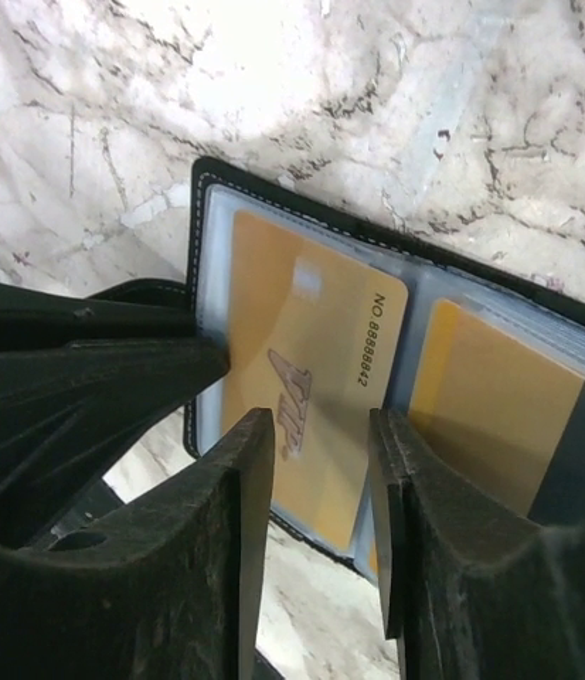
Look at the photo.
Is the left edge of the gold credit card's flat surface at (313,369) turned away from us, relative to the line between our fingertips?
Yes
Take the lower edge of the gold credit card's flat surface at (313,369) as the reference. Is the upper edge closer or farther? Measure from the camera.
Closer
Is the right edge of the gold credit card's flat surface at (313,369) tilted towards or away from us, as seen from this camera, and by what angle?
Towards by 40 deg
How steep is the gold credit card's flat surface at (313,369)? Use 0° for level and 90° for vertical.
2 deg
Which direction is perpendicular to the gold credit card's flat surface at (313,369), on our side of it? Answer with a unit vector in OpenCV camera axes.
[-0.64, 0.29, -0.71]
